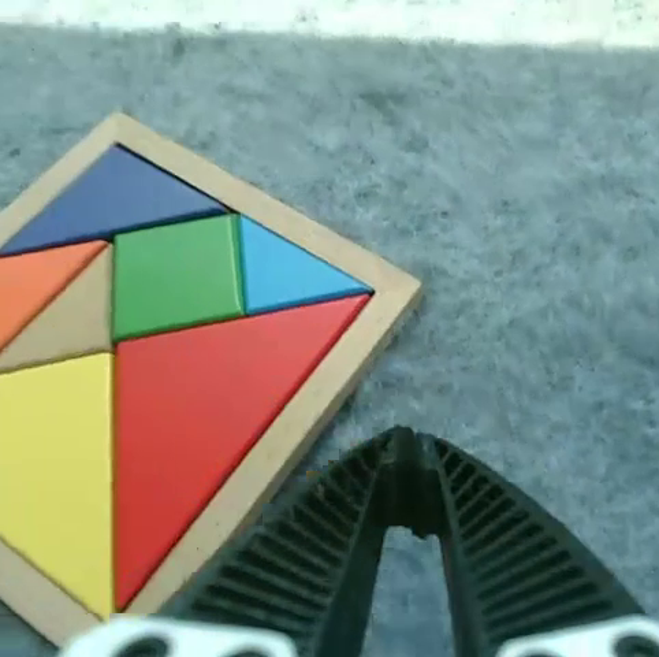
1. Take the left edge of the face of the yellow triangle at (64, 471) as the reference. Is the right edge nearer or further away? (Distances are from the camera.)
Nearer.
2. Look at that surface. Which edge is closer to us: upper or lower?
The lower edge.
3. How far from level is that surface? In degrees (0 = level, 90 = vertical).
2°.
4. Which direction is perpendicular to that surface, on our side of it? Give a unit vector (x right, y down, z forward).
[-0.22, -0.43, -0.87]
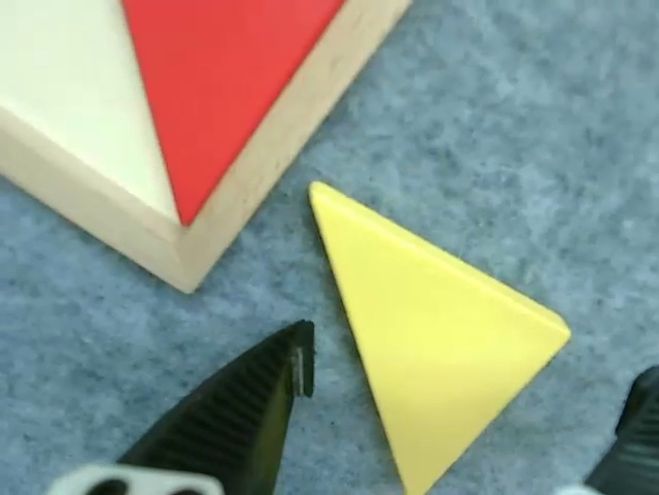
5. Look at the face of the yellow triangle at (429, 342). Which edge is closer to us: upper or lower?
The upper edge.
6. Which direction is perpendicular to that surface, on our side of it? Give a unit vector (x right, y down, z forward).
[-0.08, 0.36, -0.93]
